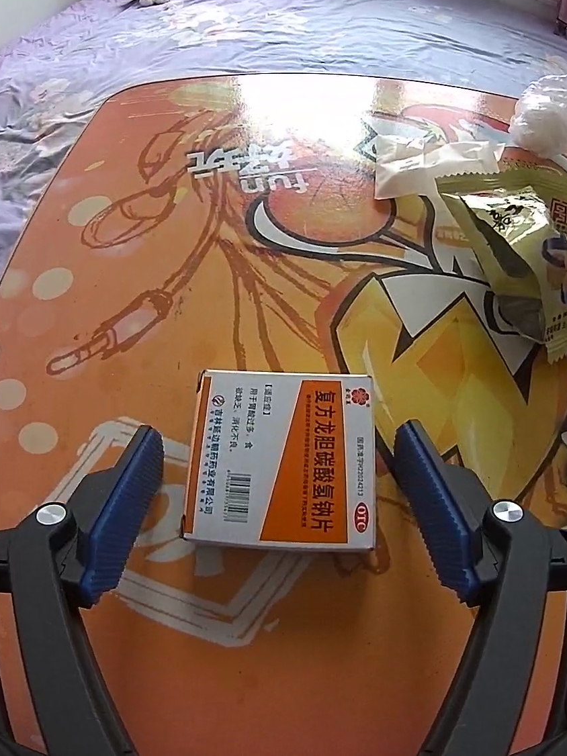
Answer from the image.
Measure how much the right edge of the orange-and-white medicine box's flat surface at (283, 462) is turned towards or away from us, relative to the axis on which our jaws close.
4° towards

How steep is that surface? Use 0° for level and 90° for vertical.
2°

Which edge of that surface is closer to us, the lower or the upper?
Lower

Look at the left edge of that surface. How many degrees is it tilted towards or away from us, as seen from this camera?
3° away

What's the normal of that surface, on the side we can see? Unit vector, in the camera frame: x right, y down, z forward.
(-0.04, -0.39, -0.92)

